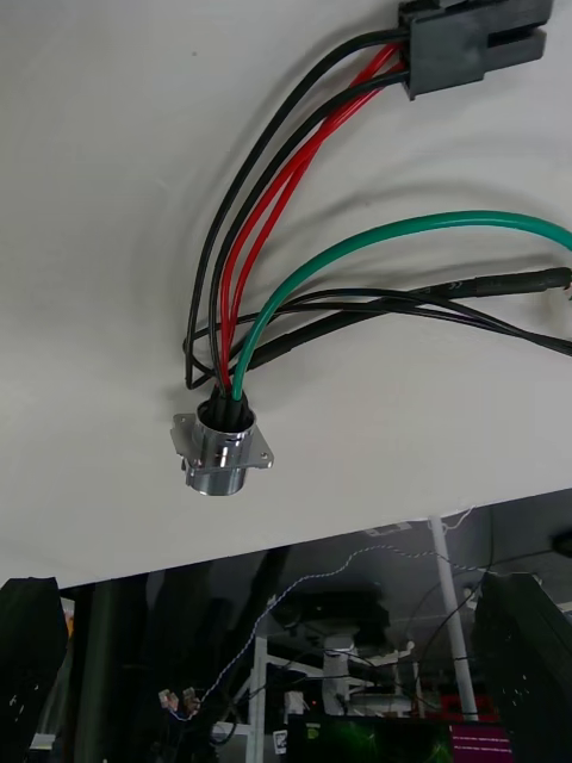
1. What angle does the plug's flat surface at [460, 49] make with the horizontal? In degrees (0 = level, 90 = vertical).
7 deg
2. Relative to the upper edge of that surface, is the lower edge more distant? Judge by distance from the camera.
yes
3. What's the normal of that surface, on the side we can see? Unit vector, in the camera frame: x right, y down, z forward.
(0.02, 0.67, -0.74)
